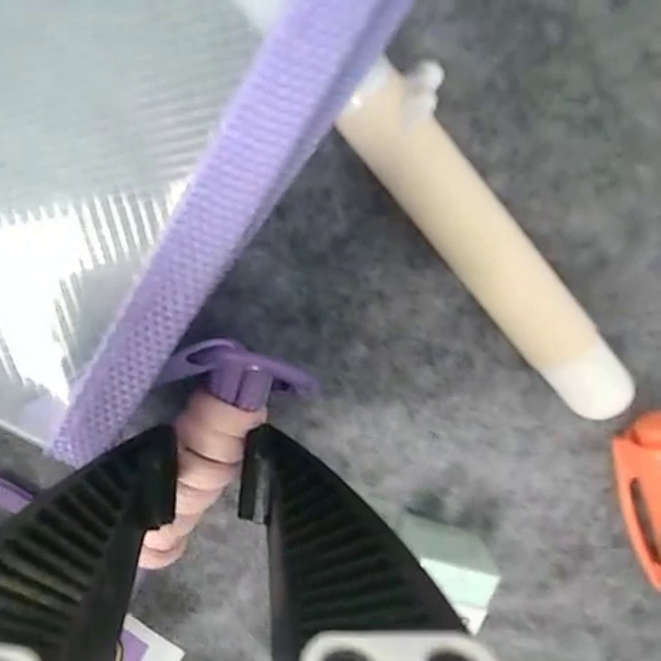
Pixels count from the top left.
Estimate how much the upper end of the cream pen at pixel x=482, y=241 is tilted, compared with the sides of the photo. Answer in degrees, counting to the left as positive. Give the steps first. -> Ends: upper x=357, y=78; lower x=617, y=415
Result: 38
